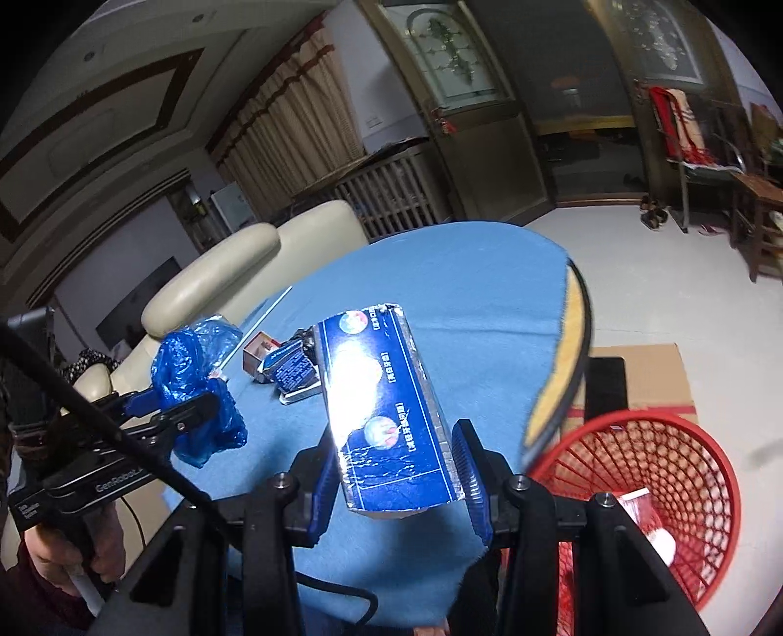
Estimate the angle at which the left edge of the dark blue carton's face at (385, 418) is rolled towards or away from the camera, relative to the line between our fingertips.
away by 2°
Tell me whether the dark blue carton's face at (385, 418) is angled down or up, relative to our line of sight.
up
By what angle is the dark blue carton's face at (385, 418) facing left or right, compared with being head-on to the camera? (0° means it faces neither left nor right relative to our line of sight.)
left by 4°
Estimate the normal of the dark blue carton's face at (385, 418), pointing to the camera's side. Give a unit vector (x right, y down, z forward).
x=-0.04, y=-0.63, z=-0.78
